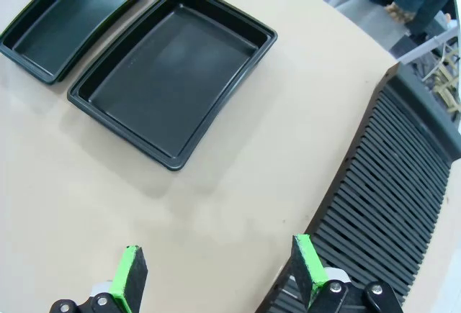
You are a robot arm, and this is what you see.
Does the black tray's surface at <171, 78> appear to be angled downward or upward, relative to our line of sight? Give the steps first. Normal (right, down, forward): x=0.19, y=-0.20, z=-0.96
Result: Upward
